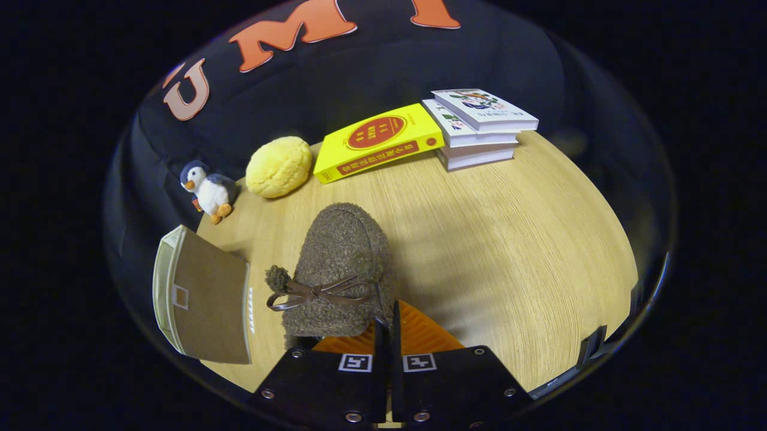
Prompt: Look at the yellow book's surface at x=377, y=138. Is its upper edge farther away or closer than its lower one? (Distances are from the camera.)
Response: farther away

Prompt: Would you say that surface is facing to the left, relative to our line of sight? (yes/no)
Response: yes

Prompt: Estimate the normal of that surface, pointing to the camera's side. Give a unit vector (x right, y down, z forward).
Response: [-0.36, -0.49, -0.79]

